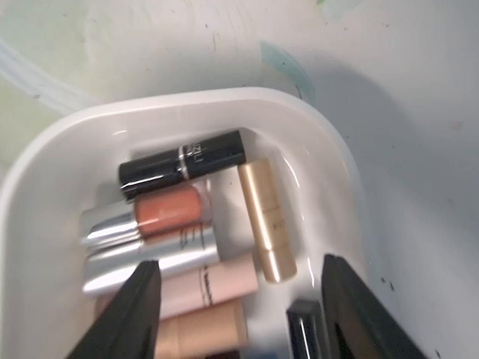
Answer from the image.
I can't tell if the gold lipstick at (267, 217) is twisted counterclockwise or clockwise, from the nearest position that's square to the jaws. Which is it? counterclockwise
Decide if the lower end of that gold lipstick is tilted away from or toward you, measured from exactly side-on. away from me
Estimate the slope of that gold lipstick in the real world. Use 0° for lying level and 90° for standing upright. 5°
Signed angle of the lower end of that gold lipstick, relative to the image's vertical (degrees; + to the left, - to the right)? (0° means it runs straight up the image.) -15
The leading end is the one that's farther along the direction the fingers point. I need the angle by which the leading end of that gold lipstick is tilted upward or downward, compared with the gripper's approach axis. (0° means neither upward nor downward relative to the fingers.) upward by 56°
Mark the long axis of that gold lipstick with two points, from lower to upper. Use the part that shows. (284, 281) and (252, 160)
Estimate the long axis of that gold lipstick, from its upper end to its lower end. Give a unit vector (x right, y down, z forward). (0.27, 0.96, 0.11)
